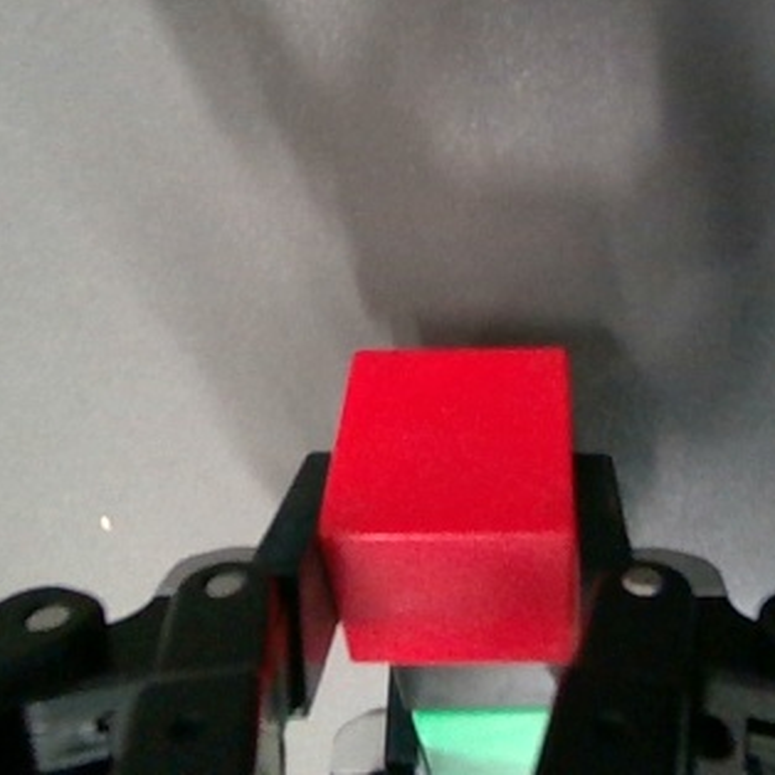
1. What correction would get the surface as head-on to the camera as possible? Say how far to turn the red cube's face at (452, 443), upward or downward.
Turn it down by 39 degrees.
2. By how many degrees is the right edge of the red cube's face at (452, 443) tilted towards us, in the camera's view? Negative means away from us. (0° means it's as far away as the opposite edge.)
3
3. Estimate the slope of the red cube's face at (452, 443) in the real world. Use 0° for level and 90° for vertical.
89 degrees.
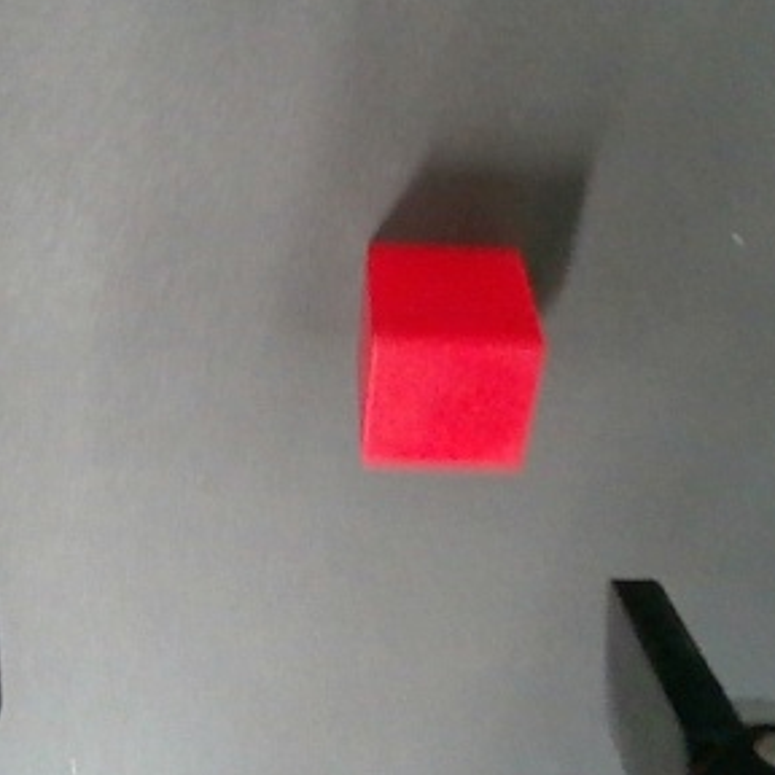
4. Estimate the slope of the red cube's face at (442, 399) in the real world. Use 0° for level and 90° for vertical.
5 degrees.
